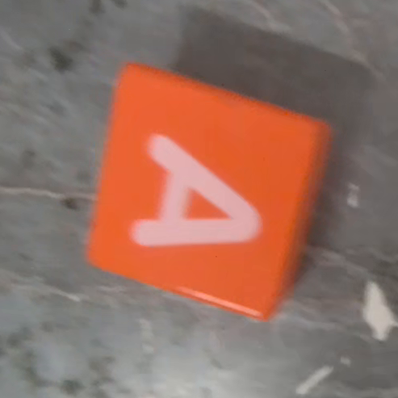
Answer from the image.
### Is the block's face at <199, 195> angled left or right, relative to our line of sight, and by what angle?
20 degrees left.

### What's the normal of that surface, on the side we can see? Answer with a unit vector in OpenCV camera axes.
x=-0.35, y=0.08, z=-0.93

